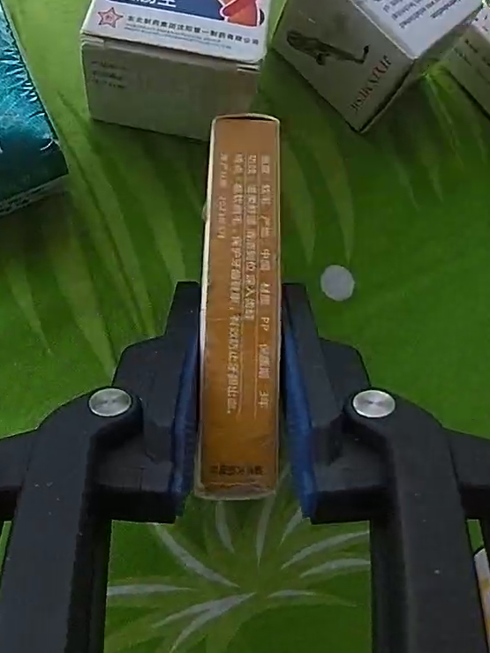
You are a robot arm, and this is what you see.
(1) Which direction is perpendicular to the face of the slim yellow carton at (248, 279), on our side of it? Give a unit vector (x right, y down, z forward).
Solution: x=0.03, y=-0.13, z=-0.99
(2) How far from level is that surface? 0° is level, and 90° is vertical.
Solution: 12°.
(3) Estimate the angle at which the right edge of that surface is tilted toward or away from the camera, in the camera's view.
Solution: Away from the camera by 2°.
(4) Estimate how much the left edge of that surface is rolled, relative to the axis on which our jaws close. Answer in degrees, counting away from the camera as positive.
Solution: 0
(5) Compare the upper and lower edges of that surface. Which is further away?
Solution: The upper edge.
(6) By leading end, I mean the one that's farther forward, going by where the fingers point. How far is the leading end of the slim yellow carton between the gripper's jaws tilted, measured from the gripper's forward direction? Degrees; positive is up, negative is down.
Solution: 49
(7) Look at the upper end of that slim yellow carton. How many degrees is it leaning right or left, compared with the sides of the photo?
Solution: 0°.
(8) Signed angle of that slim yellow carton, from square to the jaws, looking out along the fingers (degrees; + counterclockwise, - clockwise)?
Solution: 0
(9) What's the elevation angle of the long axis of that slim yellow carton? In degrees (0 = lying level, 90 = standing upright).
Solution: 0°.
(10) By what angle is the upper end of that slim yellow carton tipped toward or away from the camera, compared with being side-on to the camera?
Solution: Away from the camera by 11°.
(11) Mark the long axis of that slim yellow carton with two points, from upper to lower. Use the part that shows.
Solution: (240, 114) and (242, 499)
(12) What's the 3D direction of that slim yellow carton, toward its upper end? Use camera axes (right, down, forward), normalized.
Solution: x=-0.01, y=-0.99, z=0.13
